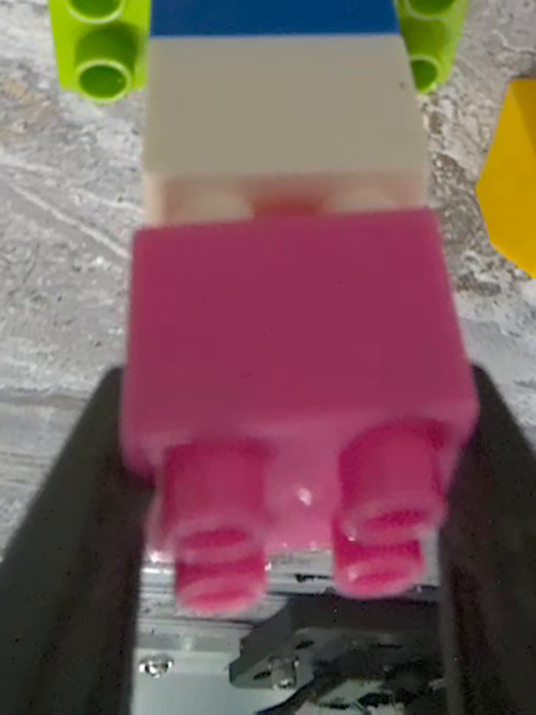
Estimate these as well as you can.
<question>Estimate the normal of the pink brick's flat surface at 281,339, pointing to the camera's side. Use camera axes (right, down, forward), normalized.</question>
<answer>x=0.04, y=-0.37, z=-0.93</answer>
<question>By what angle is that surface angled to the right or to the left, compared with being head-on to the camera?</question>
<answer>right by 3°</answer>
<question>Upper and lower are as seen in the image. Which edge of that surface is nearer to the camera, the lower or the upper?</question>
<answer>lower</answer>
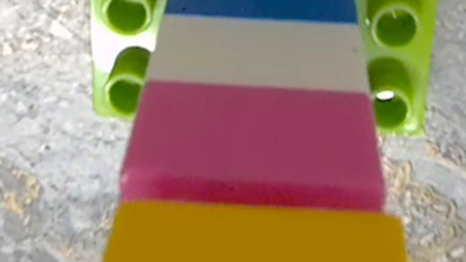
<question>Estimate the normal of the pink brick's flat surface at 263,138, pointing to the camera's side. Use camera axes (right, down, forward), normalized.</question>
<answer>x=0.05, y=-0.82, z=-0.57</answer>
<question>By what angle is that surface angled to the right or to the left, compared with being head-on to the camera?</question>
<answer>right by 6°</answer>
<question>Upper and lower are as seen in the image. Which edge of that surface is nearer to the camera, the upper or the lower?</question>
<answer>lower</answer>
